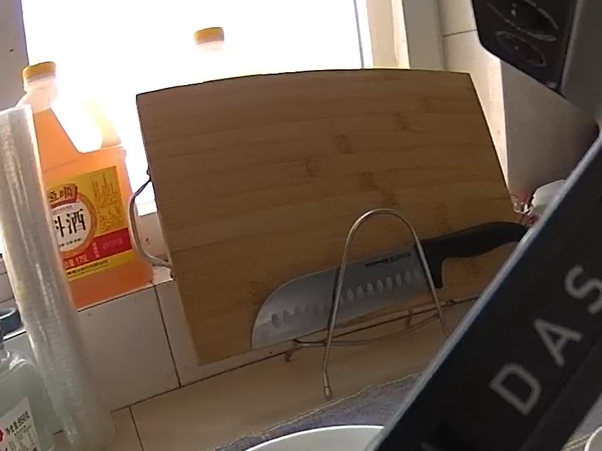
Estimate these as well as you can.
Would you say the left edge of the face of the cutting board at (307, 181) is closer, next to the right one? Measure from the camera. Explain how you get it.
Normal (right, down, forward): x=0.32, y=-0.26, z=-0.91
Result: Yes.
